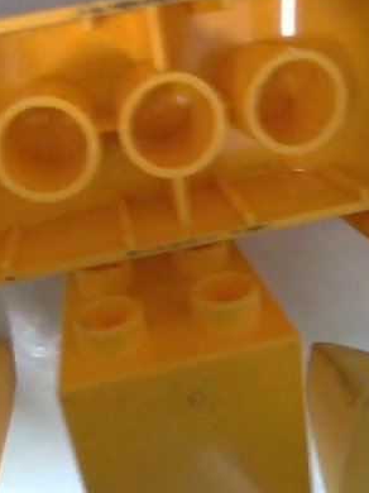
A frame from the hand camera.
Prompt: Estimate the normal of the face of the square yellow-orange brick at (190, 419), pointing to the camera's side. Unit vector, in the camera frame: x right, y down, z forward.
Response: [0.20, 0.41, -0.89]

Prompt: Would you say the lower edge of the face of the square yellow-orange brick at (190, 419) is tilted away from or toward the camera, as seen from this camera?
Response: Away

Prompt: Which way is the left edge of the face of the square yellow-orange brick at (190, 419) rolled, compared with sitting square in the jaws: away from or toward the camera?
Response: Toward

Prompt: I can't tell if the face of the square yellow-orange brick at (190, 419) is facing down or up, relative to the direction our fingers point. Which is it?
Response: Up

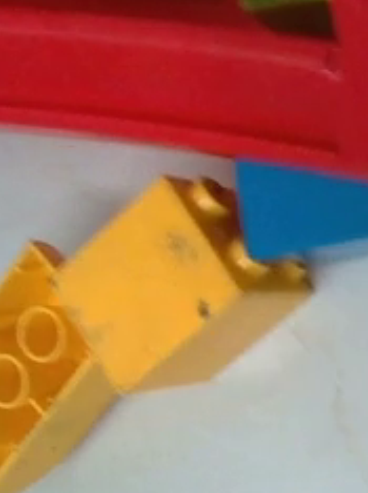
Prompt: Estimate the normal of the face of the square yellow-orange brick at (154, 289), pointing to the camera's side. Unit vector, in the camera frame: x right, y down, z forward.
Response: [-0.59, -0.04, -0.80]

